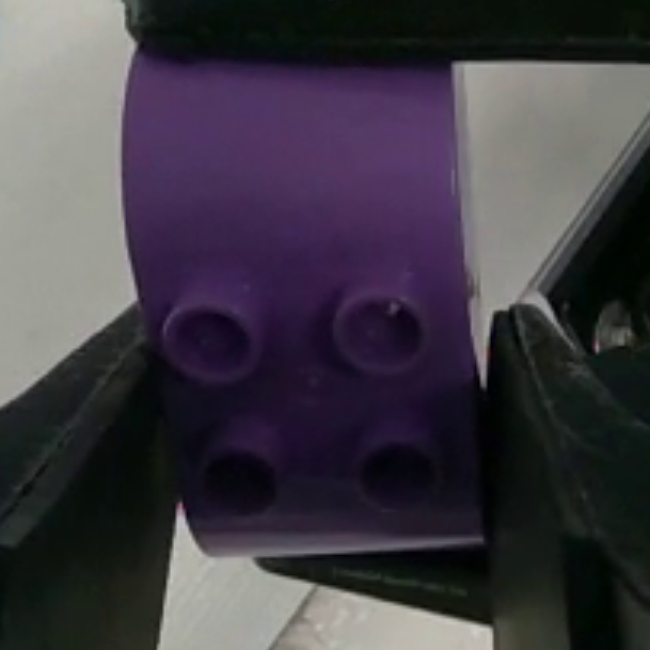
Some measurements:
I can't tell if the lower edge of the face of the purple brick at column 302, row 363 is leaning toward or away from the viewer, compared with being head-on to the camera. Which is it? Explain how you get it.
Normal (right, down, forward): (-0.10, 0.47, -0.88)
Result: away
